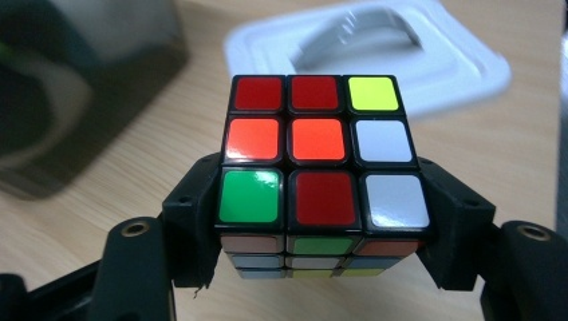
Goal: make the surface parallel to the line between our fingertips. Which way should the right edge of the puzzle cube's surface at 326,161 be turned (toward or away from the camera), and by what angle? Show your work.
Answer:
Normal (right, down, forward): [-0.01, -0.51, -0.86]
Line between the fingertips: [1.00, 0.01, 0.01]
Result: turn it away from the camera by 1 degree
